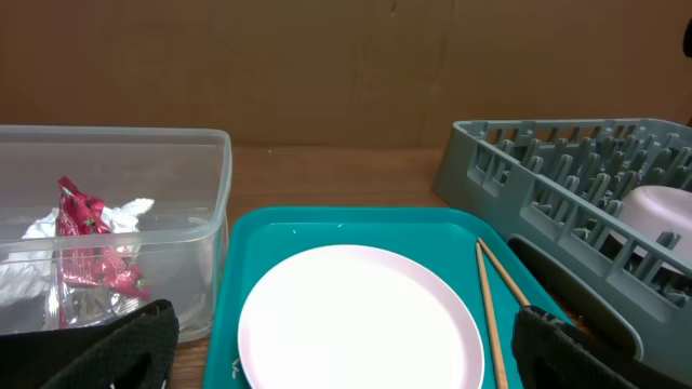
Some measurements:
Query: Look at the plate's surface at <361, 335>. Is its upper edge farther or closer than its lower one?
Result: farther
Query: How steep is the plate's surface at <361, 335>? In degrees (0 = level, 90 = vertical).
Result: 3°
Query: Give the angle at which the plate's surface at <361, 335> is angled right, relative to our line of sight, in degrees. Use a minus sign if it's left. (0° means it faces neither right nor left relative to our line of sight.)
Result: 10
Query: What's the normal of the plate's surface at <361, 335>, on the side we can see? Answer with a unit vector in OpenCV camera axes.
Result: x=0.11, y=-0.84, z=-0.53
